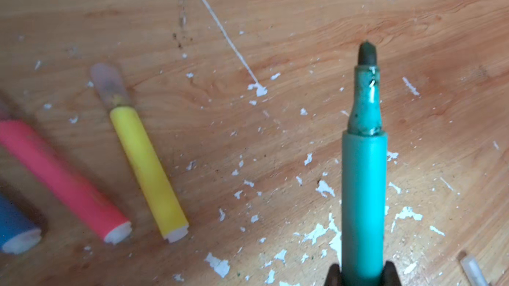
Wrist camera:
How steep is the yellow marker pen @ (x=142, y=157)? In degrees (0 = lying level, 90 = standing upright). 1°.
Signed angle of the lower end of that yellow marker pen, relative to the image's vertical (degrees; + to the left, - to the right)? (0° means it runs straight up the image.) -24
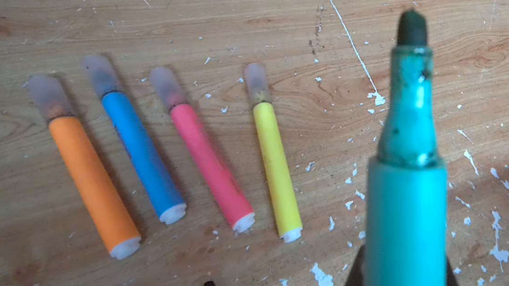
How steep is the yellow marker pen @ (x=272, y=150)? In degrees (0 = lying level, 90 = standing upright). 1°.
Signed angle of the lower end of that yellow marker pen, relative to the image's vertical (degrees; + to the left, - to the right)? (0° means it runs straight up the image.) -13
